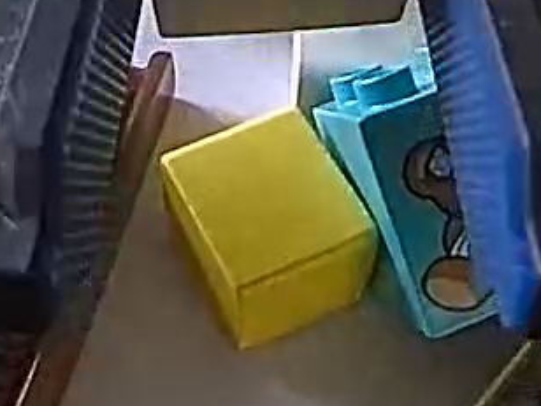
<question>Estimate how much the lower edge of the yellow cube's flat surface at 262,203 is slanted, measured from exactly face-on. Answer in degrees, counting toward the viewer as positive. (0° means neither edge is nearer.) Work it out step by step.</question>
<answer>Normal (right, down, forward): (0.00, -0.45, -0.89)
Result: 26</answer>
